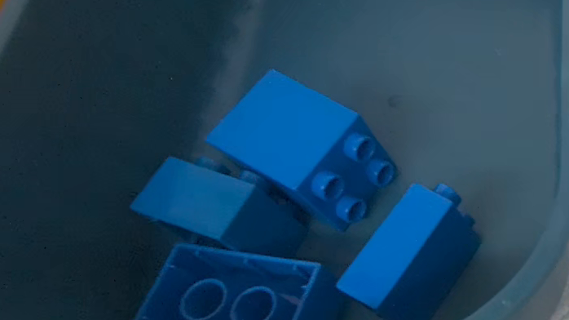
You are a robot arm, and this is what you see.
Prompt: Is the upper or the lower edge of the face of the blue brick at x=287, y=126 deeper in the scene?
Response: Upper

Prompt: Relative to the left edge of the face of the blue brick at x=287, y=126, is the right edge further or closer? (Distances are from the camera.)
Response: Closer

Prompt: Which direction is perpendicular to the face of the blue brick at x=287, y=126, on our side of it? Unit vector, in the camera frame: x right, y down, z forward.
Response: x=-0.45, y=-0.49, z=-0.75

